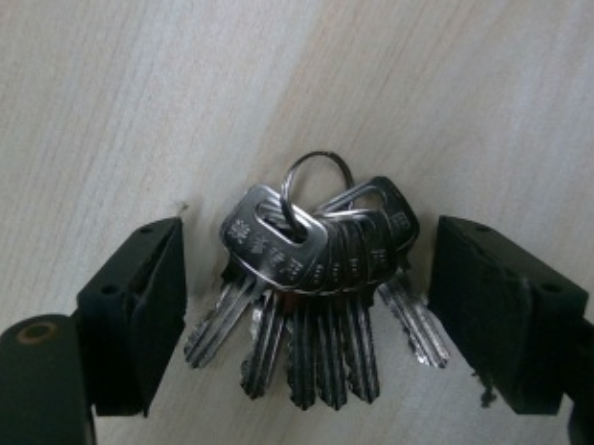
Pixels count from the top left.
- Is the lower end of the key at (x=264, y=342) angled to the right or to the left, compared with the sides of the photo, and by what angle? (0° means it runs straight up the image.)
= left by 12°
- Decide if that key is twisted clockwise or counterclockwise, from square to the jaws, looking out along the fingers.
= CW
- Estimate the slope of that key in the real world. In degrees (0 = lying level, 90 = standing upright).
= 1°
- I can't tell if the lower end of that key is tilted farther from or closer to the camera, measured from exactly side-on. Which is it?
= farther
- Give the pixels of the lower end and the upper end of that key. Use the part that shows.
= (x=252, y=398) and (x=274, y=290)
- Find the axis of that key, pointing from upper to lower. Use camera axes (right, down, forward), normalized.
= x=-0.20, y=0.97, z=0.15
